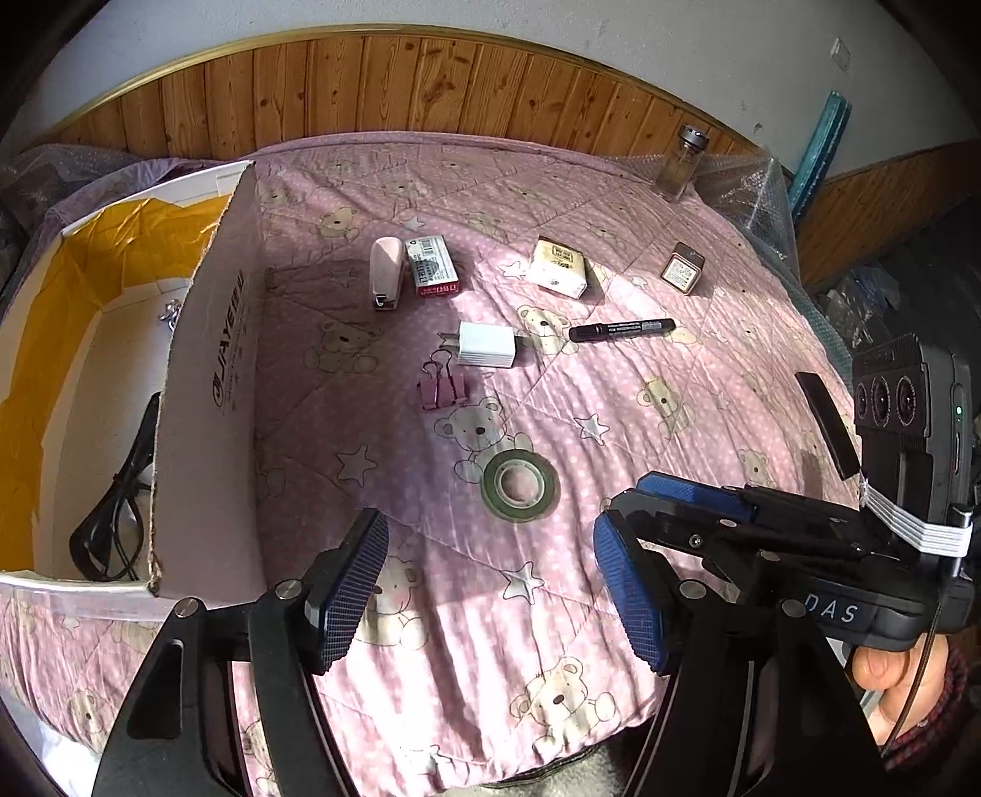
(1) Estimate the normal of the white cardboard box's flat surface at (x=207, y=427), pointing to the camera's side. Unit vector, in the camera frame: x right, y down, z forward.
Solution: x=0.93, y=-0.11, z=0.35
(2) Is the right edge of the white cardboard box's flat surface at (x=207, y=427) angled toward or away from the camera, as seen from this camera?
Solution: away
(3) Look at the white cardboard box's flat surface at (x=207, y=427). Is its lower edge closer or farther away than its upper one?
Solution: closer
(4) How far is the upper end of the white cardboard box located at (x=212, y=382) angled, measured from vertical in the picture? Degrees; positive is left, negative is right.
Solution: -6
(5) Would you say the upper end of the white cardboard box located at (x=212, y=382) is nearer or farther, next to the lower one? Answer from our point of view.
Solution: farther
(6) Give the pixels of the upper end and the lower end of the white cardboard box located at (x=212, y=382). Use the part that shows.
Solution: (x=265, y=165) and (x=221, y=604)
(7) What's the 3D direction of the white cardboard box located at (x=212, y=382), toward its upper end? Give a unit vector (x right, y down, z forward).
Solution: x=-0.26, y=-0.88, z=0.40
